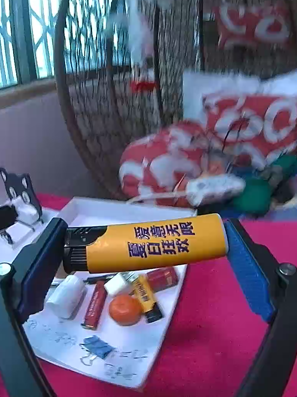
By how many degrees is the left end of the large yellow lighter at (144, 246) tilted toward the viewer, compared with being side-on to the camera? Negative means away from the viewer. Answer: 2
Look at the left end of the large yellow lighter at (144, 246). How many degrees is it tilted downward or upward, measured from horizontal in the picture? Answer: down by 6 degrees
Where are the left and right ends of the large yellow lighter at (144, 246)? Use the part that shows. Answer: (62, 251) and (226, 234)
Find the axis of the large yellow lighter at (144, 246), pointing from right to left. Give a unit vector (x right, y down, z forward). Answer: [-0.99, 0.10, -0.07]
